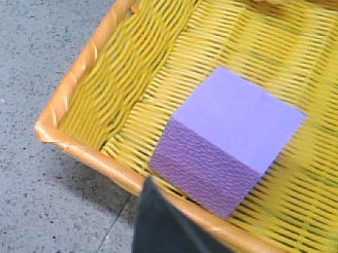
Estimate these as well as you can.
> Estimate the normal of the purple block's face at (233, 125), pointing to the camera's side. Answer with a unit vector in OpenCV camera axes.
x=0.27, y=-0.58, z=-0.77
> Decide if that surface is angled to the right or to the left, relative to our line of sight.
Right
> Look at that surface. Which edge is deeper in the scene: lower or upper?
Upper
